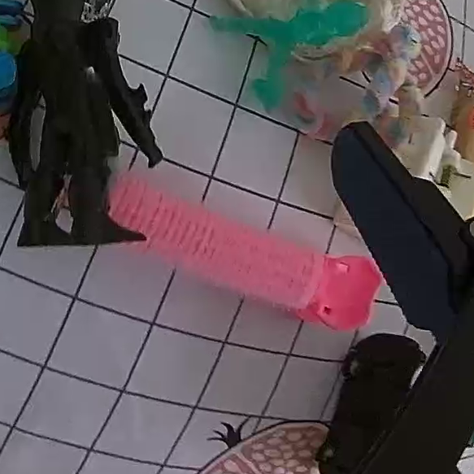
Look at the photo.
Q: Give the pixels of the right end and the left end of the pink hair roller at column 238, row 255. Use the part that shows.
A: column 372, row 310 and column 107, row 190
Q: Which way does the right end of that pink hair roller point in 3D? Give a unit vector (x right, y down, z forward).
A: (0.83, 0.42, 0.36)
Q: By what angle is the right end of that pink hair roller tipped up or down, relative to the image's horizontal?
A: Down by 24 degrees.
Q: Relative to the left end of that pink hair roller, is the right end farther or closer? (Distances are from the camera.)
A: Farther.
